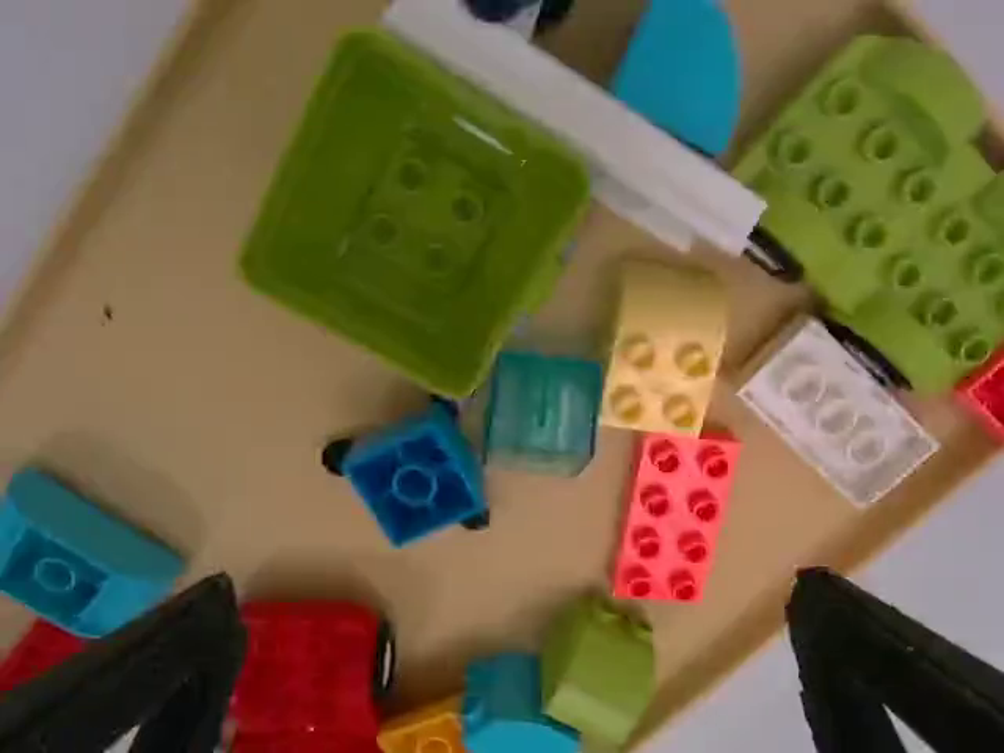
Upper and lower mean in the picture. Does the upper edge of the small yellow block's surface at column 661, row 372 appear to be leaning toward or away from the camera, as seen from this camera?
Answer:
toward
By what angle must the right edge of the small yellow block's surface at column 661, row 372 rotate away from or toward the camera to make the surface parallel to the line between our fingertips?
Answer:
turn it toward the camera by 1°
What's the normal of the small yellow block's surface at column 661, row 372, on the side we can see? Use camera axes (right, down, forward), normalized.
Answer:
(0.00, 0.27, -0.96)
